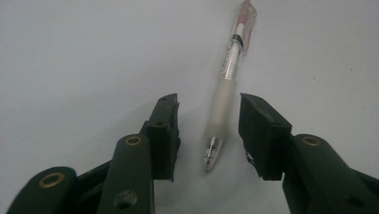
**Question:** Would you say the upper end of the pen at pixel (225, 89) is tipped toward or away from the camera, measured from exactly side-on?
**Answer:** Away from the camera

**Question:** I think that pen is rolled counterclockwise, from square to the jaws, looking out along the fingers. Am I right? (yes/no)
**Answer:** No

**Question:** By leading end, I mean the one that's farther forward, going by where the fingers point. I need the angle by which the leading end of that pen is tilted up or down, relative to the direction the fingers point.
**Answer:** 43° up

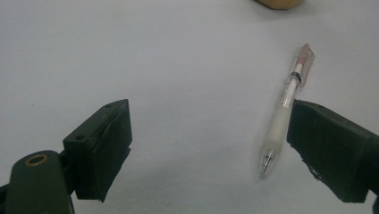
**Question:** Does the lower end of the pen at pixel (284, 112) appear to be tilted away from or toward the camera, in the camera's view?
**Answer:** Toward the camera

